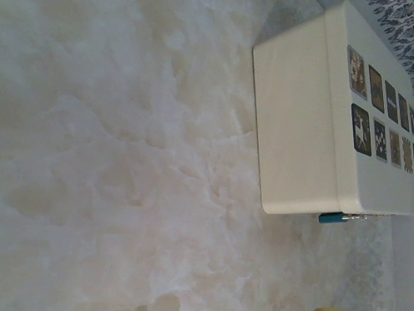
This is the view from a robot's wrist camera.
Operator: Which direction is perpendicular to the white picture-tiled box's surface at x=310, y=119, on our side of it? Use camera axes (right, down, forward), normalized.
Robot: [-0.65, -0.13, -0.75]
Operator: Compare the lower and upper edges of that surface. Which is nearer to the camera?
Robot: The lower edge.
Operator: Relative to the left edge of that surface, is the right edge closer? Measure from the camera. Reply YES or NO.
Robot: YES
